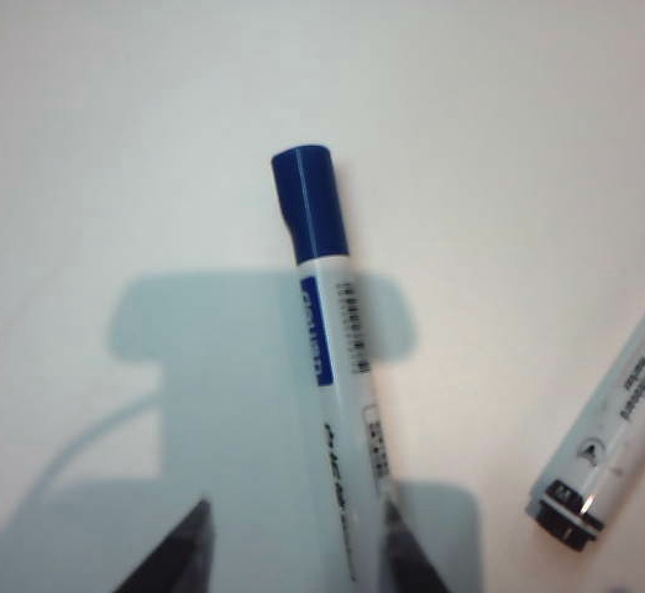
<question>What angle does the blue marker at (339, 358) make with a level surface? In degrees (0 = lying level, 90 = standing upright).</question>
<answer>2°</answer>
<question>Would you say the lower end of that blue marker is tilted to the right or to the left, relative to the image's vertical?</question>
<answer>to the right</answer>
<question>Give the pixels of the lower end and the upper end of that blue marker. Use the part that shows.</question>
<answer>(380, 591) and (301, 146)</answer>
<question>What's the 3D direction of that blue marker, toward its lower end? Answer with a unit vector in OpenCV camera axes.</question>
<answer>x=0.17, y=0.98, z=-0.10</answer>
